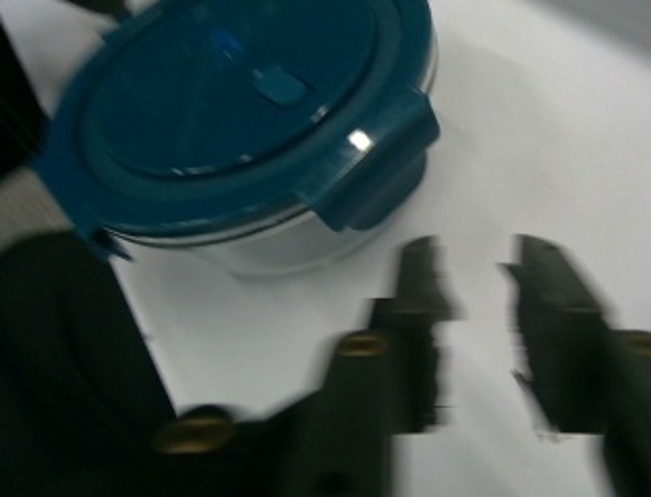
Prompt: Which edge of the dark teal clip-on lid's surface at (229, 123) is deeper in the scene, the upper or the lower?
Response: upper

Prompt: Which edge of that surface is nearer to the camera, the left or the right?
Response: right

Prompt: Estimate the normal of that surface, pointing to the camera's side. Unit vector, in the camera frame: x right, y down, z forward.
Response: [-0.38, -0.46, -0.80]

